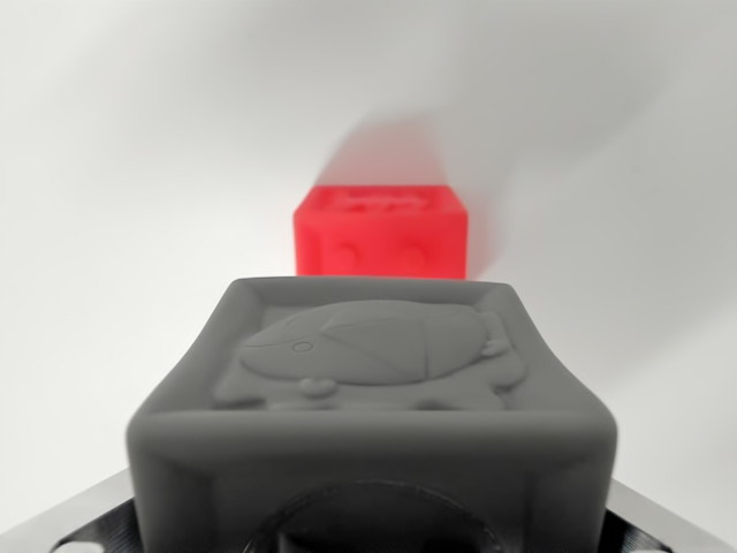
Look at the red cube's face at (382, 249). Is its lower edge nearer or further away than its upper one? further away
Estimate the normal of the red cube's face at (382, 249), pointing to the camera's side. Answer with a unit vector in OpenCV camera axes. x=-0.01, y=0.36, z=-0.93
